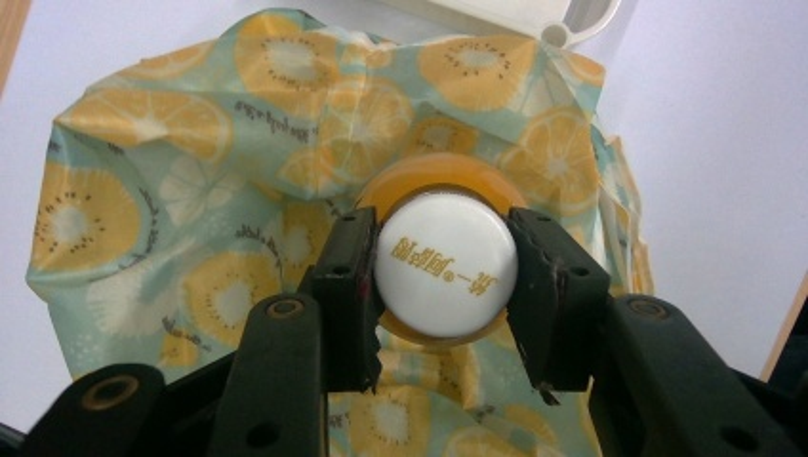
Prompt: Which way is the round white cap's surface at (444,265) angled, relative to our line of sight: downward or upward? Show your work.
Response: Normal (right, down, forward): x=-0.08, y=0.09, z=-0.99
Result: down

